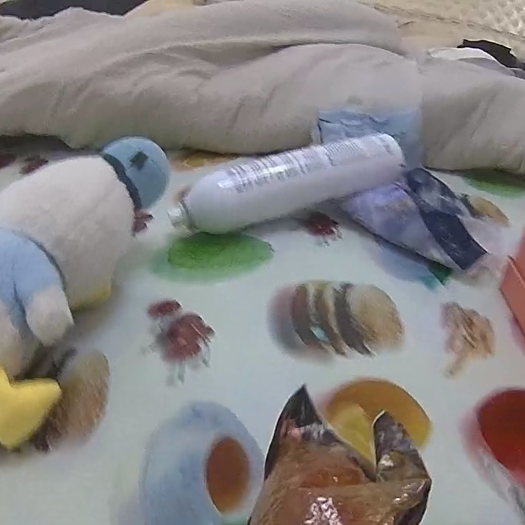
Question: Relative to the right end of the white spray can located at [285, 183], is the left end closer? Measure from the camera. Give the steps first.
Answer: Ends: left [171, 222]; right [402, 153]
Axis, right to left (right, down, forward): (-0.89, 0.34, -0.30)
Result: yes

